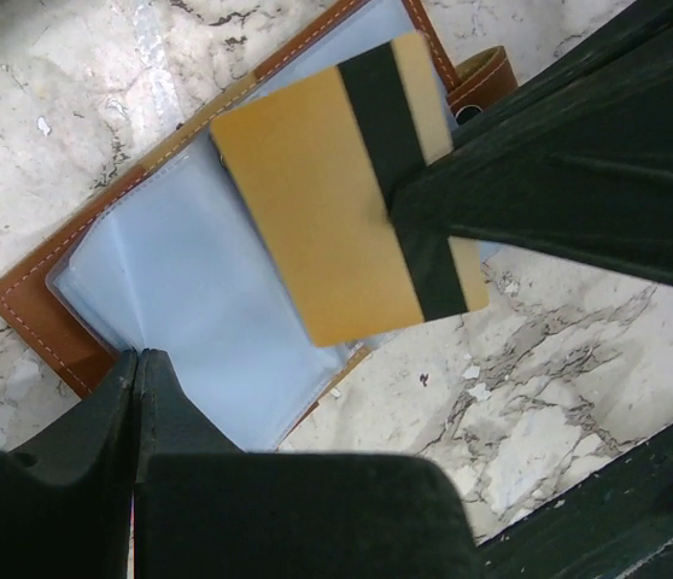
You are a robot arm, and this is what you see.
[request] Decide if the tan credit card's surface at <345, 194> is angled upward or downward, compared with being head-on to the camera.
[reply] Down
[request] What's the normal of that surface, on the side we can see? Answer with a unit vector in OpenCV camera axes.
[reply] (0.08, 0.47, -0.88)
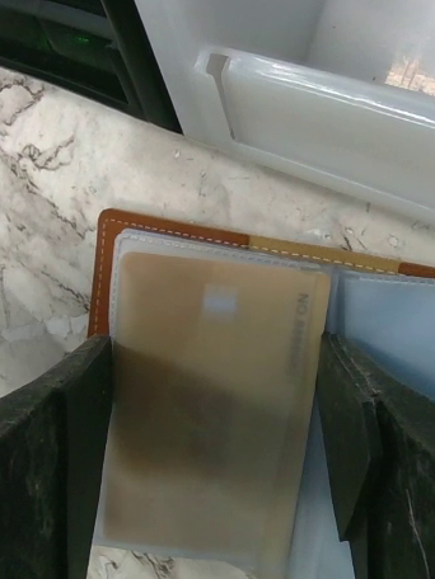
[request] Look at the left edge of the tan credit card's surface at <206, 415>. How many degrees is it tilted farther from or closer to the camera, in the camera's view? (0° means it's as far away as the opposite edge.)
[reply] 5° farther
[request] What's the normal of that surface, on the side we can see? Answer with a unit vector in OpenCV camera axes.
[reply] (-0.07, 0.20, -0.98)
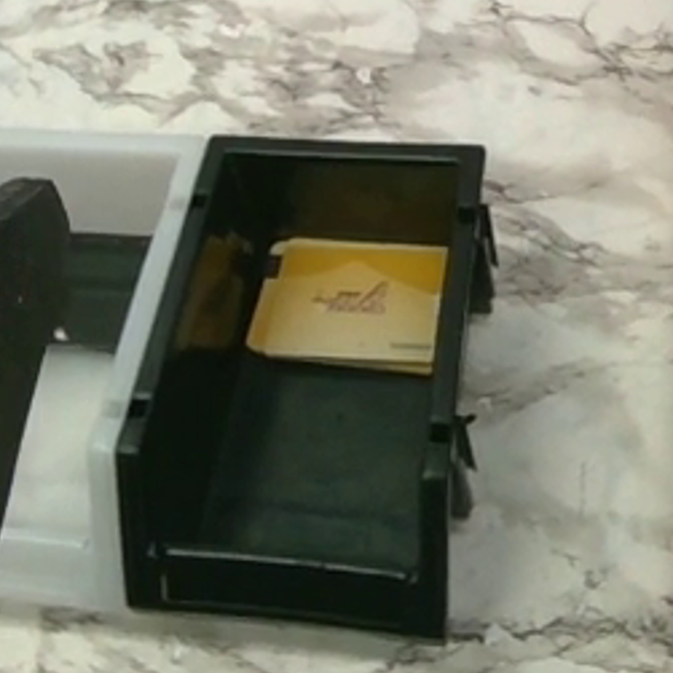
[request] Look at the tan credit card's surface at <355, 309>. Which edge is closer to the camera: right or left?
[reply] Right
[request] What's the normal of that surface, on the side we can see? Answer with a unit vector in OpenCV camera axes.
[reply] (-0.20, -0.37, -0.91)
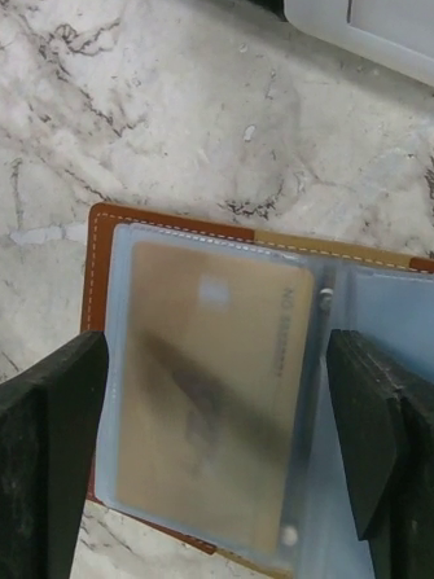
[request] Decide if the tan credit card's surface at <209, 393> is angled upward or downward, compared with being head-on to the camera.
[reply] Down
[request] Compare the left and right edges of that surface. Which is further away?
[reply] Left
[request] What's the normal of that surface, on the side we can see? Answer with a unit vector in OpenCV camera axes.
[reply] (-0.42, 0.16, -0.89)
